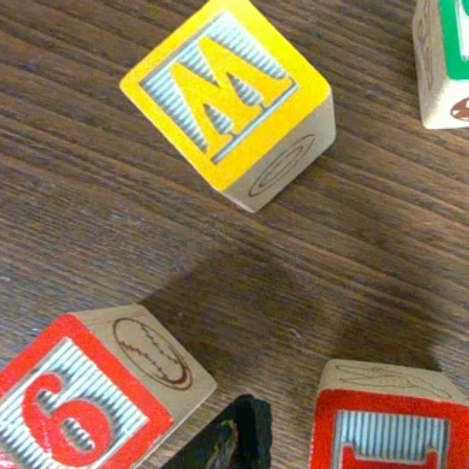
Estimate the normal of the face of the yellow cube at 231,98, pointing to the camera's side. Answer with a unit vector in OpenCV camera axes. [-0.23, -0.10, -0.97]
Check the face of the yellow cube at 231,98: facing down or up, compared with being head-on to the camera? Up
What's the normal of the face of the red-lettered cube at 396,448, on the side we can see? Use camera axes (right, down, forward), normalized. [-0.25, -0.10, -0.96]
